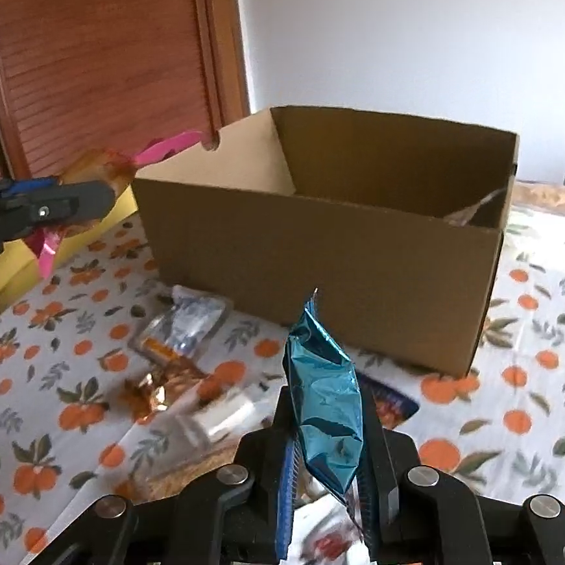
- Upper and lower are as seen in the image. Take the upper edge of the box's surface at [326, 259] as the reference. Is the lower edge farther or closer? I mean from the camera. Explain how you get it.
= Normal (right, down, forward): [-0.51, 0.59, -0.63]
Result: farther
